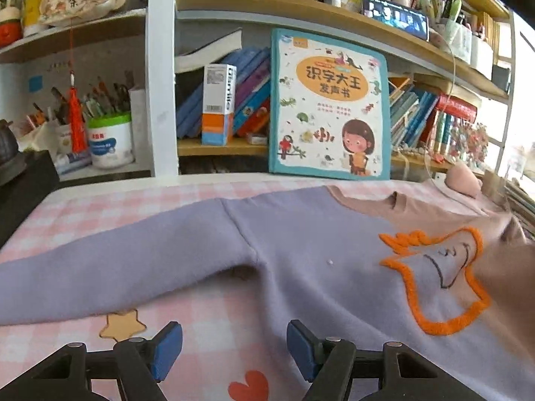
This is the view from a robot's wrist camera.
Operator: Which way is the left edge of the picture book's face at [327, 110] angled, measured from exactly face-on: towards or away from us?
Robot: Towards us.
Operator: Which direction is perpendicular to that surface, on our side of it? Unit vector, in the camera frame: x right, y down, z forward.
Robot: (0.21, 0.05, -0.98)
